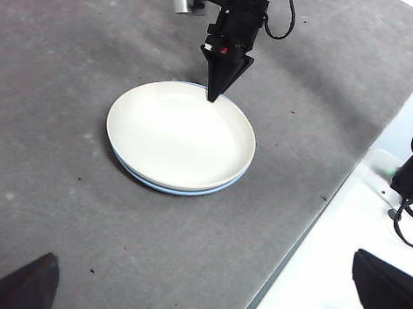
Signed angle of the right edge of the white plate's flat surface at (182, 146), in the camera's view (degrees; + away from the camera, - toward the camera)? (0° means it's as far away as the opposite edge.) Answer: 11
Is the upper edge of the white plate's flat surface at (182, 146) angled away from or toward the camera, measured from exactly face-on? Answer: away
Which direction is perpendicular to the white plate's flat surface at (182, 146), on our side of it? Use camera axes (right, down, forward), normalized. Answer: (0.20, -0.58, -0.79)
